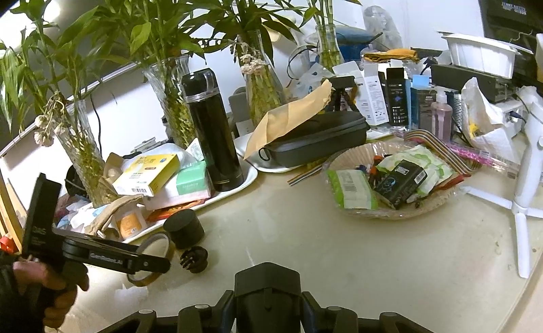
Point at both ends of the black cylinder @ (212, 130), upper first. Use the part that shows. (198, 70) and (228, 190)
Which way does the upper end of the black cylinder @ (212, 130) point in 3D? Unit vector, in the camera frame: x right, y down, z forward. x=-0.14, y=-0.89, z=-0.43
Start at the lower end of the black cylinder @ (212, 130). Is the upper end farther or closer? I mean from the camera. closer
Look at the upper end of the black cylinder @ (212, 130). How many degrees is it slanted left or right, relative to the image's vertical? 14 deg left
